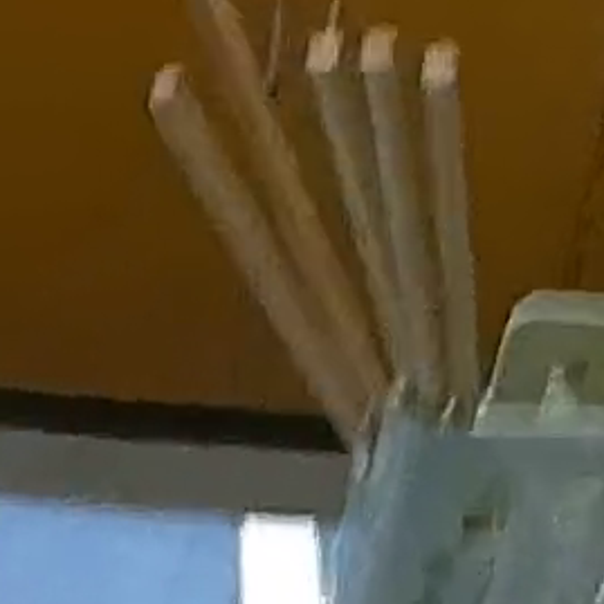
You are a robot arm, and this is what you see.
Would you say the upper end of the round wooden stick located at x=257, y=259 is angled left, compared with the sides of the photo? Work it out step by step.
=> Ends: upper x=153, y=72; lower x=362, y=445
Result: Yes
